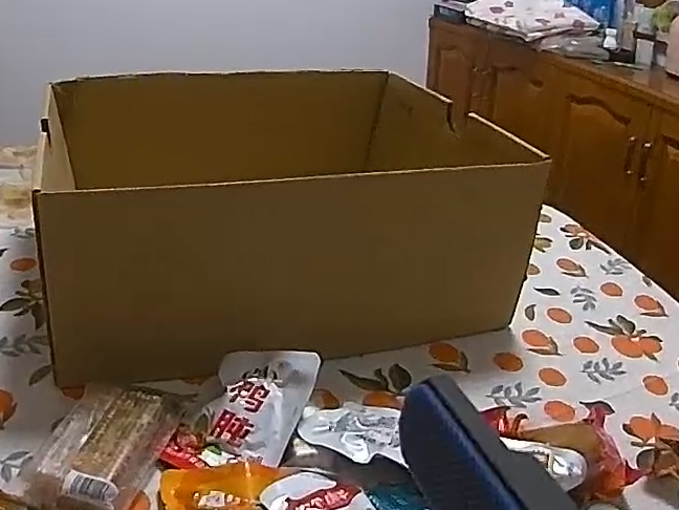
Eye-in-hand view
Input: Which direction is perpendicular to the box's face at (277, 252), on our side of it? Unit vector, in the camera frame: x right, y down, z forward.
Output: [0.38, 0.51, -0.78]
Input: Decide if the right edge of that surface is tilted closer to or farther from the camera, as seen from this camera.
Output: Farther.
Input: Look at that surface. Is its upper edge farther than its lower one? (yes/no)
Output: No.
